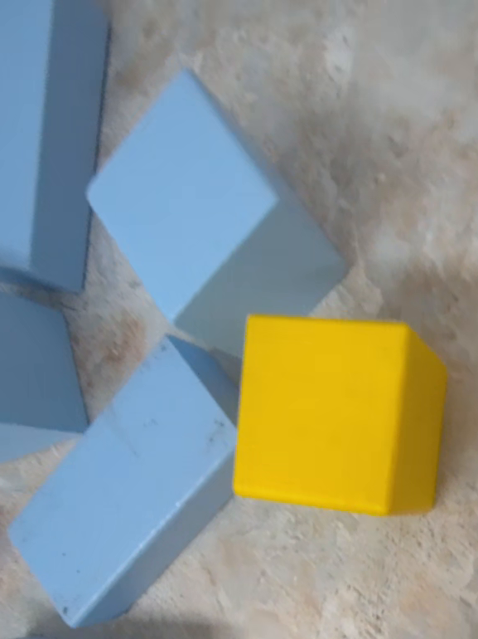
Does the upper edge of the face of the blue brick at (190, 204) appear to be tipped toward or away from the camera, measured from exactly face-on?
Away

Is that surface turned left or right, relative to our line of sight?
Left

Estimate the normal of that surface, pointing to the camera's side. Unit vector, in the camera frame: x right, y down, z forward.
[-0.56, -0.23, -0.80]

